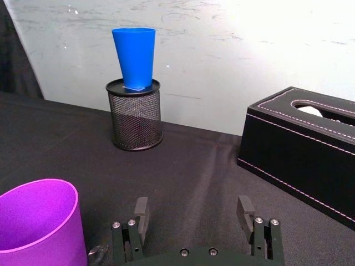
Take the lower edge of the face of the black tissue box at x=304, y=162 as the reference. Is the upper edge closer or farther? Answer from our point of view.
closer
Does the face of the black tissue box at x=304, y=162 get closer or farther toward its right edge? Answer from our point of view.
closer
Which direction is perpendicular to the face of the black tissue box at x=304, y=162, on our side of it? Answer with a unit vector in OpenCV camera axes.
(-0.73, 0.35, -0.58)
